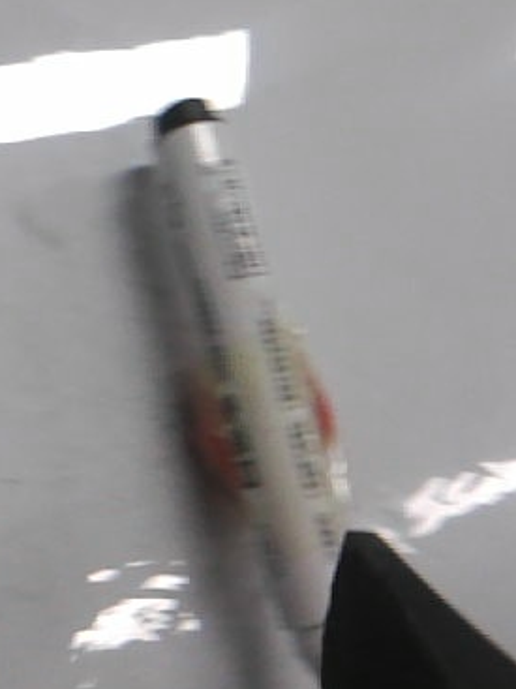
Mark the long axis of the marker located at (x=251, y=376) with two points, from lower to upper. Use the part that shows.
(x=333, y=663) and (x=174, y=103)

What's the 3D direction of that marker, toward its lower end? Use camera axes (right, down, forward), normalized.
[0.27, 0.96, -0.09]

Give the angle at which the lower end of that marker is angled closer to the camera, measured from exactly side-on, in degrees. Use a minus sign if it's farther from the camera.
4

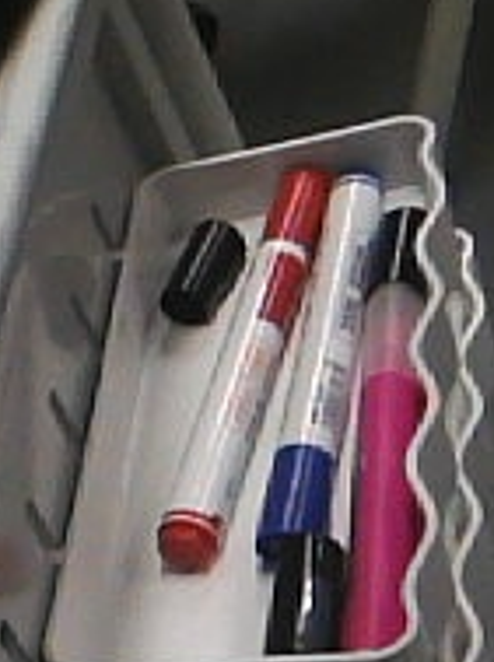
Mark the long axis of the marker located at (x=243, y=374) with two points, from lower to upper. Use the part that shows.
(x=179, y=572) and (x=310, y=167)

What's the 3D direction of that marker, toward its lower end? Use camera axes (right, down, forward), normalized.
[-0.20, 0.70, -0.68]

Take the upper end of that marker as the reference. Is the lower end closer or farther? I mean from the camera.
closer

